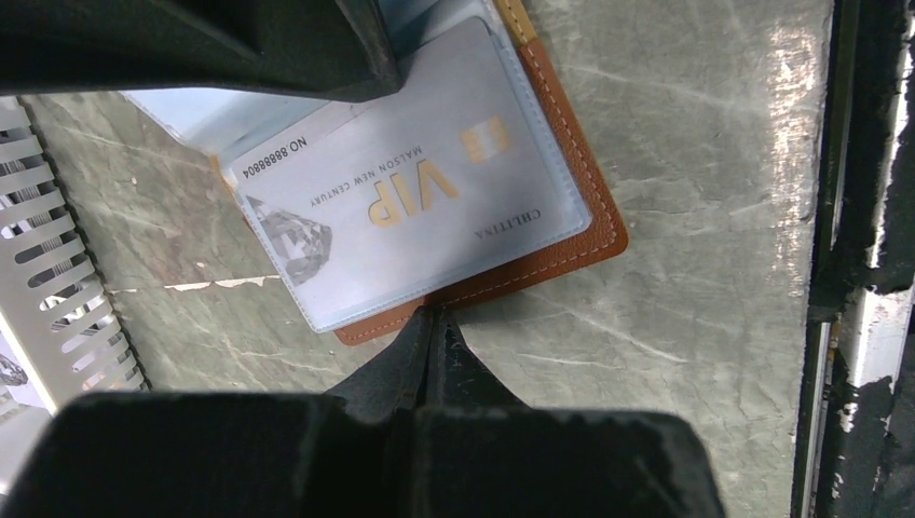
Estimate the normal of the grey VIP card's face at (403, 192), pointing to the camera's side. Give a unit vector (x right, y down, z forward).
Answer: [-0.21, 0.42, -0.88]
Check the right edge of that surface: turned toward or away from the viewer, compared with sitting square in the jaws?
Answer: toward
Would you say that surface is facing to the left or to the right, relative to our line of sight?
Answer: left
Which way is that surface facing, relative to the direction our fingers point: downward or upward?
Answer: up
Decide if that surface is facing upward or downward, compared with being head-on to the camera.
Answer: down
